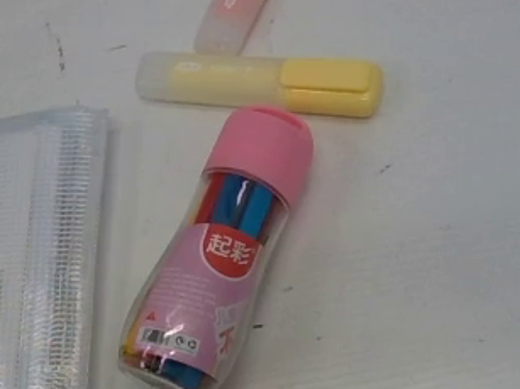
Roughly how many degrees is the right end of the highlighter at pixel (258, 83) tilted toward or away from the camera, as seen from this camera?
24 degrees toward
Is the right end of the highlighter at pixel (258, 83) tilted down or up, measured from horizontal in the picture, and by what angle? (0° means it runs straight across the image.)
3 degrees down
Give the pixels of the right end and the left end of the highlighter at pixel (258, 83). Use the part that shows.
(382, 91) and (136, 76)
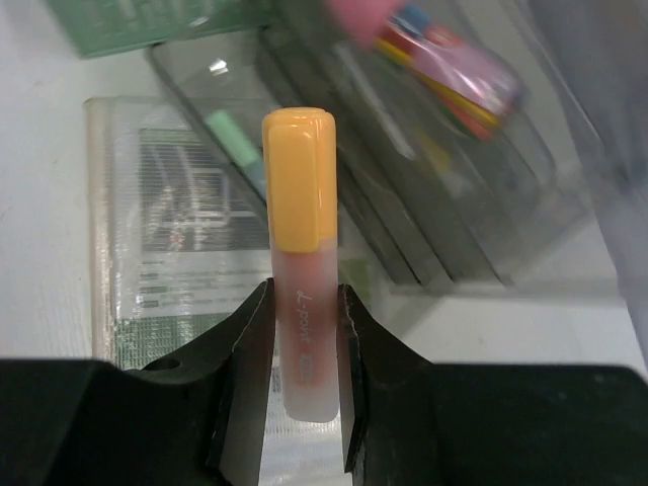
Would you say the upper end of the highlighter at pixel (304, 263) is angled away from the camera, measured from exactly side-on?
no
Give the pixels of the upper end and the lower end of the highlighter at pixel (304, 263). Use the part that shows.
(296, 108) and (314, 422)
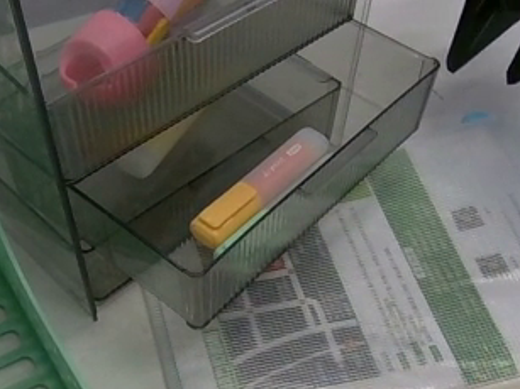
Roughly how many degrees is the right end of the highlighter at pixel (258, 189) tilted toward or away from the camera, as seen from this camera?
39 degrees away
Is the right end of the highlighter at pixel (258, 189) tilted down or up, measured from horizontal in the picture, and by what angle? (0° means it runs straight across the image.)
39 degrees up
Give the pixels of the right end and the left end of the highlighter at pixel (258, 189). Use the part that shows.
(324, 135) and (196, 240)
